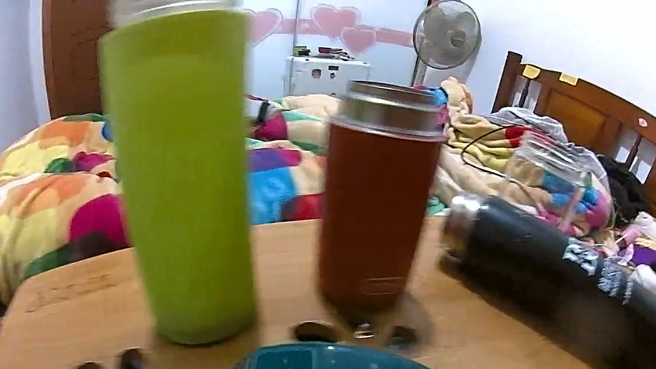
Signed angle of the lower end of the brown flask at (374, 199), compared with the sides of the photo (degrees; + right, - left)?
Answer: -7
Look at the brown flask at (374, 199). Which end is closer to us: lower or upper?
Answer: The upper end
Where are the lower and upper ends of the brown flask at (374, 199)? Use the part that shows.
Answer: (359, 317) and (387, 84)
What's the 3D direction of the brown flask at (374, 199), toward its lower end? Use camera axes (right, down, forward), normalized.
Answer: [-0.04, 0.95, 0.32]
